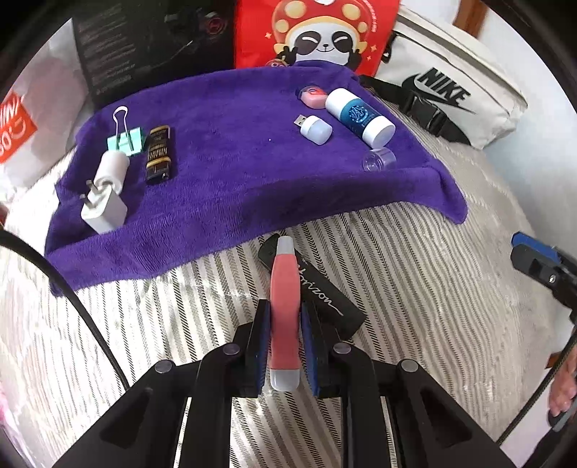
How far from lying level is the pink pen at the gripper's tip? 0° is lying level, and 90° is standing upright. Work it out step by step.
Ends: upper 286,235; lower 283,391
Axis, lower to upper (right, down, forward): (0.02, -0.95, 0.31)
Up: (0.12, -0.44, -0.89)
Result: 8 degrees
